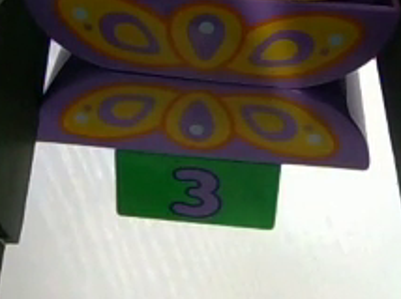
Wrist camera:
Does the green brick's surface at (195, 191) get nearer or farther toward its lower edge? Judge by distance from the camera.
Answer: farther
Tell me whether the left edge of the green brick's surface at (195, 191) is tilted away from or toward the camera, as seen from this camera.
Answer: away from the camera
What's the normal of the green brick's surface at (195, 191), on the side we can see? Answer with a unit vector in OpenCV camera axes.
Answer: [-0.12, 0.75, -0.65]
